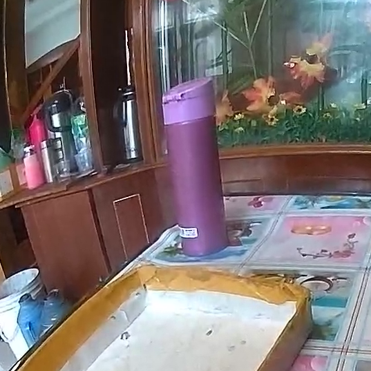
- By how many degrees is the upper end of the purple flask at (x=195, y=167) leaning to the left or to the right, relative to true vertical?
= right by 2 degrees
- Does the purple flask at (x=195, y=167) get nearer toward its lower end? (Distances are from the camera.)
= no
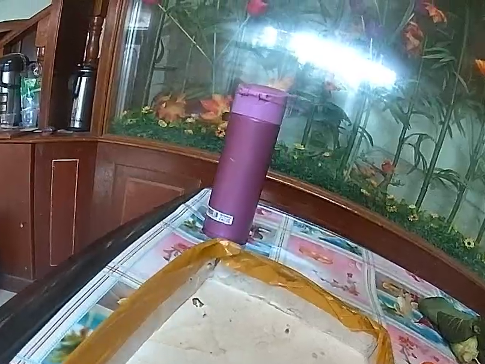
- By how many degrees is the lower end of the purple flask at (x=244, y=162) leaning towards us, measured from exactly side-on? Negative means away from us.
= -7
